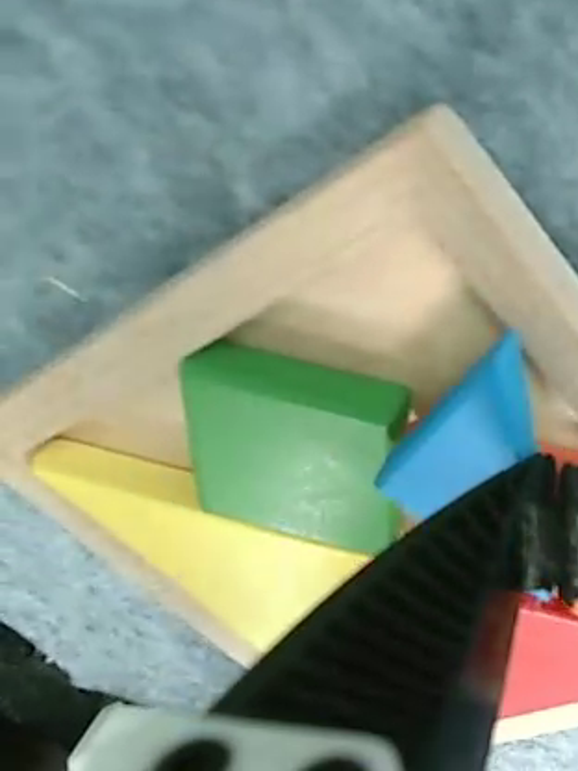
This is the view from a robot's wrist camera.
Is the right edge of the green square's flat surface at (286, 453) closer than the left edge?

Yes

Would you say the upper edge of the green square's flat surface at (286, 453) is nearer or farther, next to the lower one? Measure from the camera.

Nearer

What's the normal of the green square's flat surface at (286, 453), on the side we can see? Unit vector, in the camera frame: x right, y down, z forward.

x=-0.43, y=0.61, z=-0.66

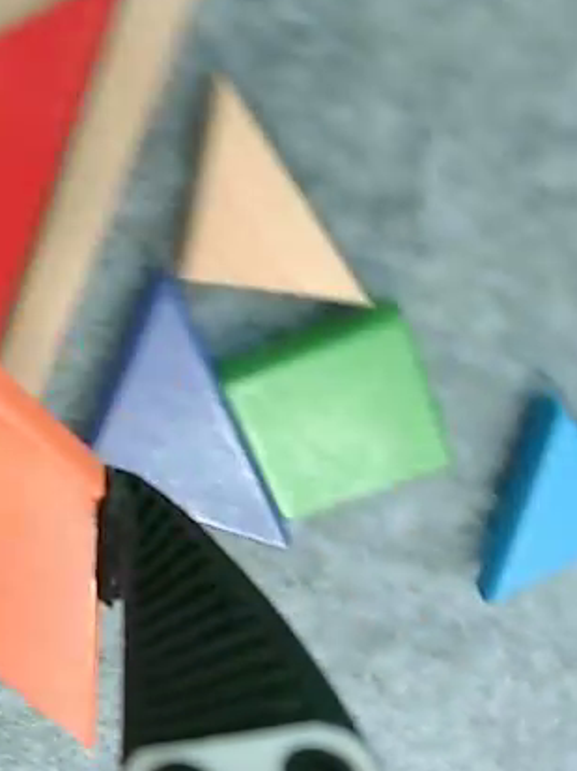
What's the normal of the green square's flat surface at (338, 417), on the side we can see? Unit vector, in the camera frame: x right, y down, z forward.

x=0.18, y=0.49, z=-0.85

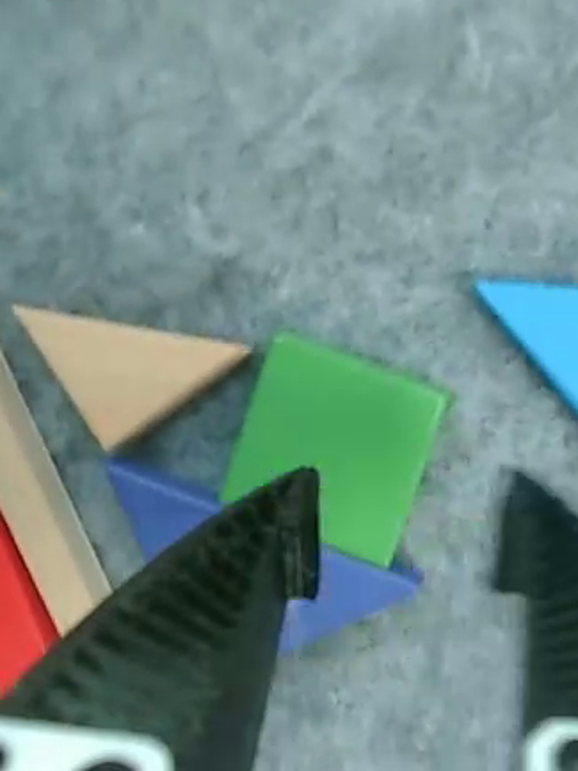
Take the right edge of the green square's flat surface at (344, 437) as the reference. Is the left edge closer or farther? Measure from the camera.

Farther

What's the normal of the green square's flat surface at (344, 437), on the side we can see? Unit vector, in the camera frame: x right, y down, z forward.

x=-0.21, y=0.11, z=-0.97

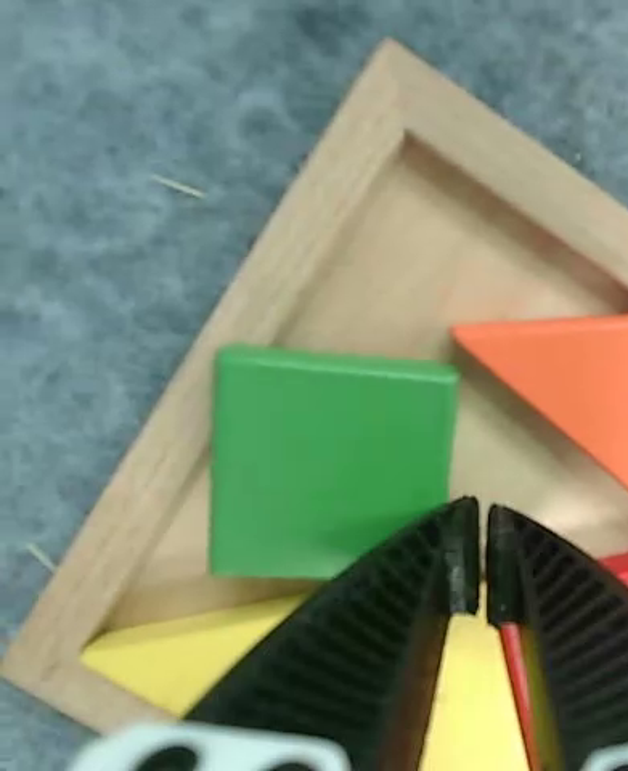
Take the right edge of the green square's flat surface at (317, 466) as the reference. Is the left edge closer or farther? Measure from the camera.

Farther

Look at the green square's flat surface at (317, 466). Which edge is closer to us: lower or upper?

Upper

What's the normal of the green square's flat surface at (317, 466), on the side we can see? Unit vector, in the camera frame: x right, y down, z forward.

x=-0.15, y=0.18, z=-0.97

